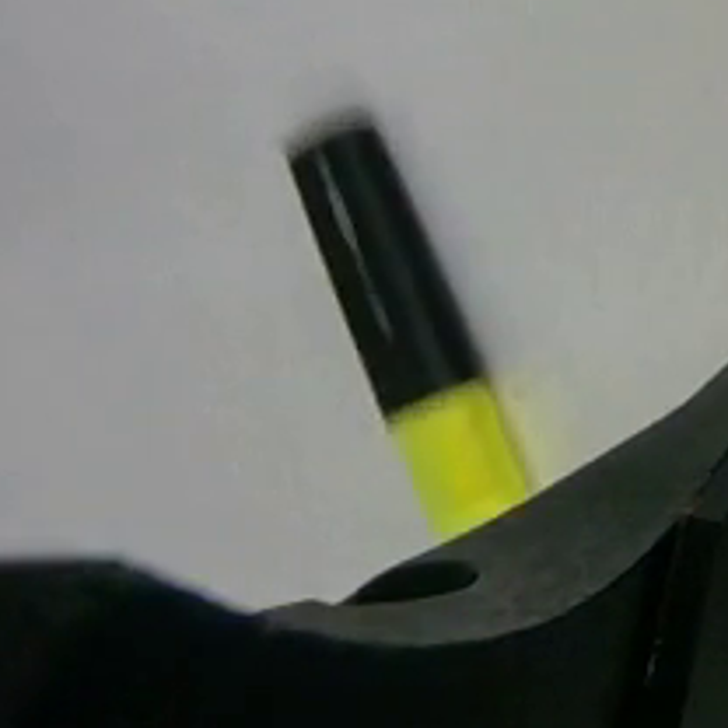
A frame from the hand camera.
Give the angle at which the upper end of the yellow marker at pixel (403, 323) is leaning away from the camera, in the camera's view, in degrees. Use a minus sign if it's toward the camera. 7
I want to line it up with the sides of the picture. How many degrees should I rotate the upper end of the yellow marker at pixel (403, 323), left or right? turn it 23° right
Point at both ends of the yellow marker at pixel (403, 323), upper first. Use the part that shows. (320, 124) and (487, 520)
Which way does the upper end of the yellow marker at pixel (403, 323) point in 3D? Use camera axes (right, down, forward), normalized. x=-0.38, y=-0.92, z=0.10
